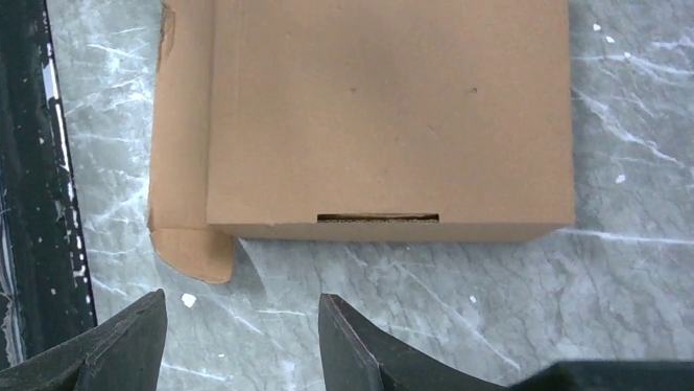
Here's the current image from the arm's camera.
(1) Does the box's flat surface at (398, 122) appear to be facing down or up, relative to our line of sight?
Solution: up
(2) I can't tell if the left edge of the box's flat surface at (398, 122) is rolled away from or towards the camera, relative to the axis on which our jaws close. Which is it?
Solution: away
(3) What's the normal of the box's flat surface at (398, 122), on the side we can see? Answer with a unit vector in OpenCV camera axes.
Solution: (-0.03, -0.20, -0.98)
